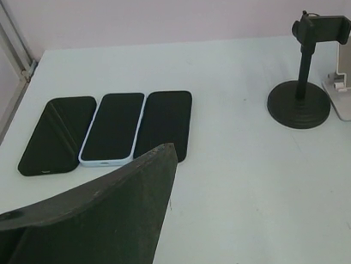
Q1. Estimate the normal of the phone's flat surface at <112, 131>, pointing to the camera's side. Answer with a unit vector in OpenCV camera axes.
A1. x=-0.13, y=-0.67, z=-0.73

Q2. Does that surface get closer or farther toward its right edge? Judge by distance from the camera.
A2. closer

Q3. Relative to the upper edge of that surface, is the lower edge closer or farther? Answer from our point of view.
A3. closer

